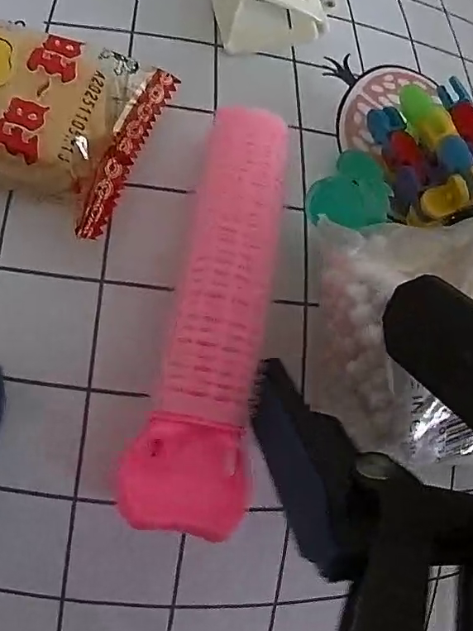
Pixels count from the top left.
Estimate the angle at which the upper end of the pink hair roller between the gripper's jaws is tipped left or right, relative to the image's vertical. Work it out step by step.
Ends: upper (255, 109); lower (171, 535)
Result: right by 11°
